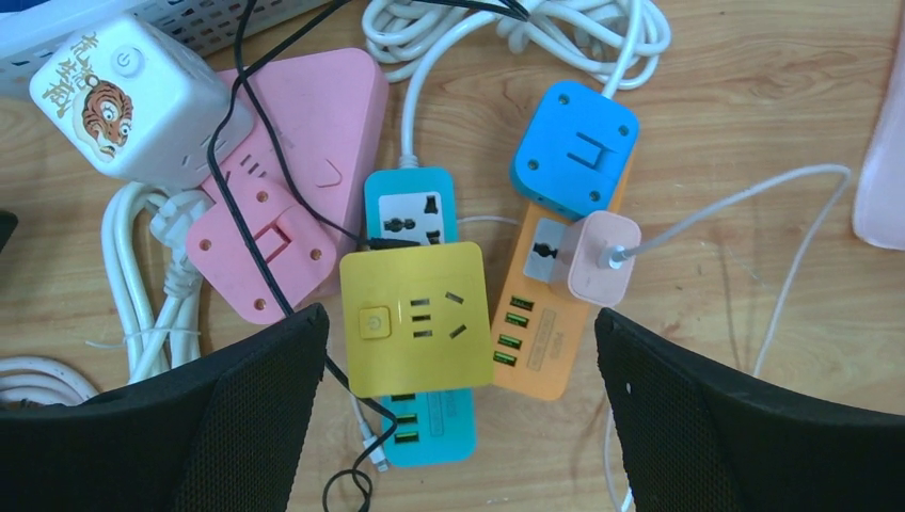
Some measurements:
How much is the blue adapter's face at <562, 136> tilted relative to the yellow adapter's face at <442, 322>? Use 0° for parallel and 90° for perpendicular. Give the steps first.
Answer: Normal (right, down, forward): x=0.10, y=-0.11, z=-0.99
Other normal: x=-0.02, y=-0.10, z=-0.99
Result: 7°.
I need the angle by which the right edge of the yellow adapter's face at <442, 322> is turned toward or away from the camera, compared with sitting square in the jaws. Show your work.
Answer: Normal (right, down, forward): x=-0.02, y=-0.10, z=-0.99
Line between the fingertips: x=1.00, y=0.02, z=-0.03
Result: 0°.
